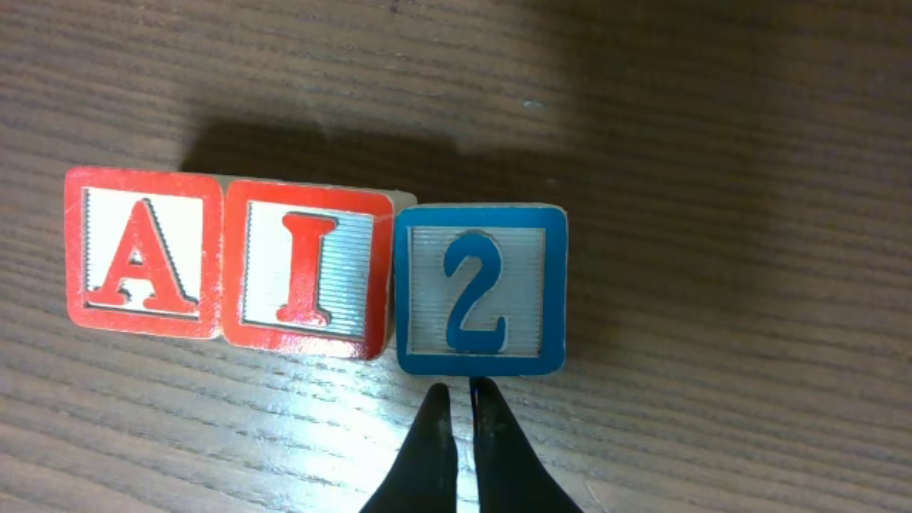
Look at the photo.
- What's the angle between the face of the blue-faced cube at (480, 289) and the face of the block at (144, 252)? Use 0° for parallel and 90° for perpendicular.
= 1 degree
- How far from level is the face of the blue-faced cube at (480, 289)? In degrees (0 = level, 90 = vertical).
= 1 degree
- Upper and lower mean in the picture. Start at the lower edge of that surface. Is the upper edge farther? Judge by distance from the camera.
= no
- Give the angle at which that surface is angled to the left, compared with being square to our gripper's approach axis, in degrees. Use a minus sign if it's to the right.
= 2
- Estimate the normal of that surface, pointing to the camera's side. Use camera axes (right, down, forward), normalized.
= x=-0.03, y=0.13, z=-0.99
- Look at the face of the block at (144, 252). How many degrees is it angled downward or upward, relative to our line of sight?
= down by 9 degrees
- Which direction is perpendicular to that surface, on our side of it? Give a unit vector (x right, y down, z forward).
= x=-0.04, y=0.13, z=-0.99
